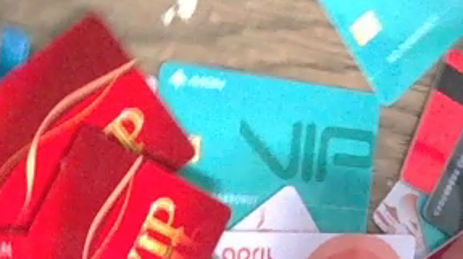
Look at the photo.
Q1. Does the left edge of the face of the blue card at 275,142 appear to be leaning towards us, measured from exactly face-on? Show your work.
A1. Normal (right, down, forward): (0.44, -0.05, -0.90)
Result: yes

